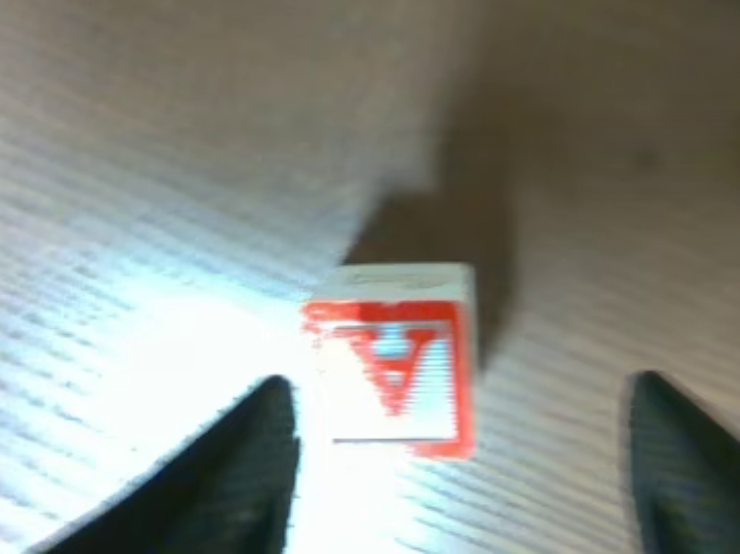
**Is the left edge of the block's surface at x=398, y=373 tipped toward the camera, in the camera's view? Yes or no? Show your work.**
Normal (right, down, forward): x=-0.18, y=0.32, z=-0.93
Result: No.

